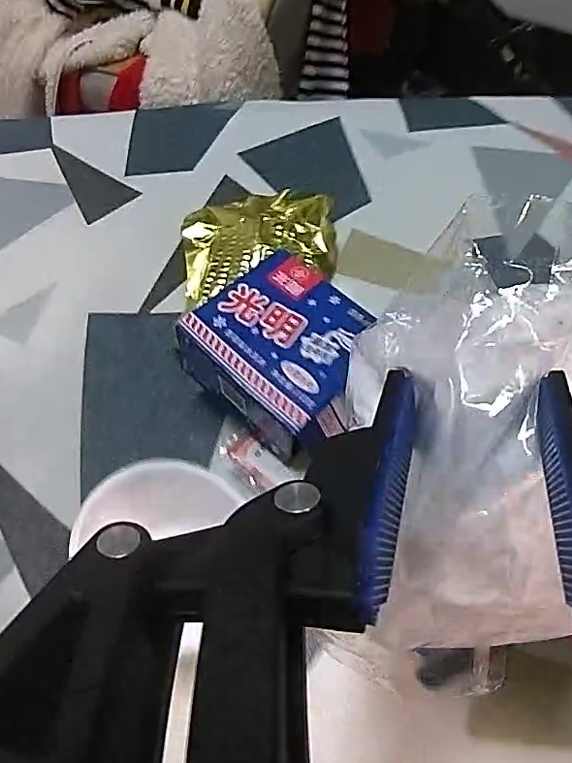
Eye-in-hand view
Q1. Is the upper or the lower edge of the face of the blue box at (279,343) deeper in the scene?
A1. Upper

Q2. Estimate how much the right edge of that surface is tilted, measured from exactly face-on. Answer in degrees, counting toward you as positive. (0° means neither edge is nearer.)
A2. -2

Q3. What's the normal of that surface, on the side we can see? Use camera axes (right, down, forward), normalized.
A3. (0.04, -0.49, -0.87)

